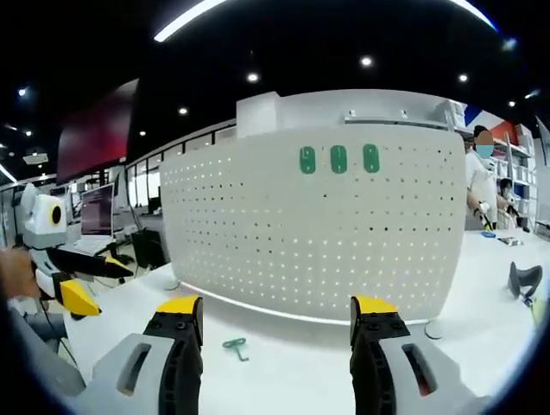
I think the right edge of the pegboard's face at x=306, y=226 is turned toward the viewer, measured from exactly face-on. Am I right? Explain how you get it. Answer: Normal (right, down, forward): (-0.39, 0.13, -0.91)
Result: yes
